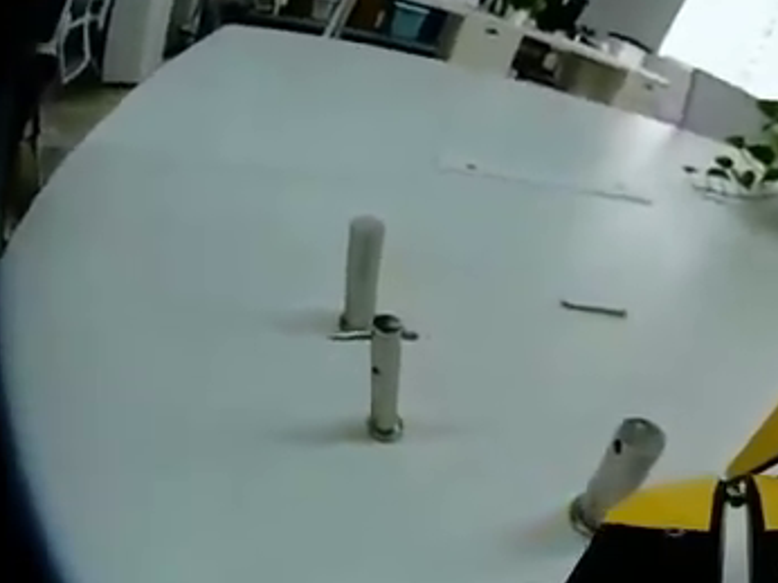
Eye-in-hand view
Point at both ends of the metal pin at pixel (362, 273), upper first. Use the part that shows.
(368, 216) and (358, 331)
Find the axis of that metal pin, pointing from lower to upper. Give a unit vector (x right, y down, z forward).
[0.11, -0.83, -0.56]
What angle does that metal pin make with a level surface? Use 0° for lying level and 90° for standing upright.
88 deg
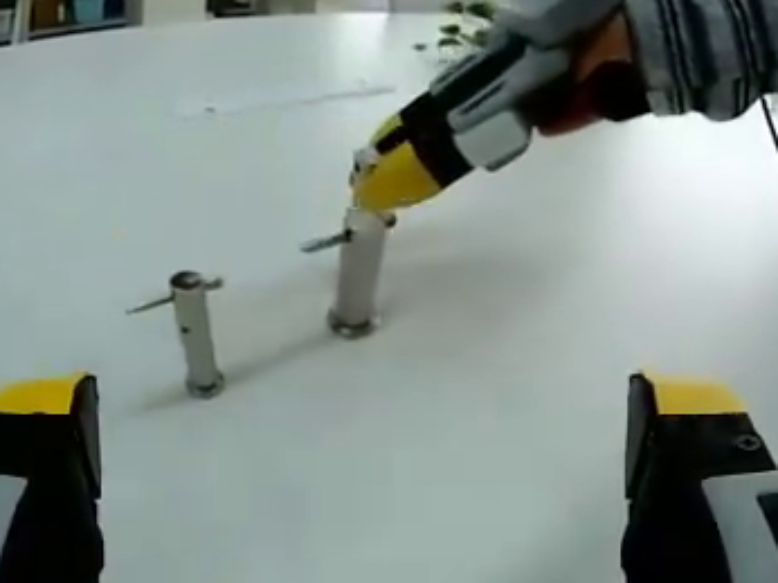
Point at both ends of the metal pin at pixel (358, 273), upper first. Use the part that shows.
(367, 210) and (348, 337)
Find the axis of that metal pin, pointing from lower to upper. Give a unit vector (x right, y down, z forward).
[0.15, -0.75, -0.64]
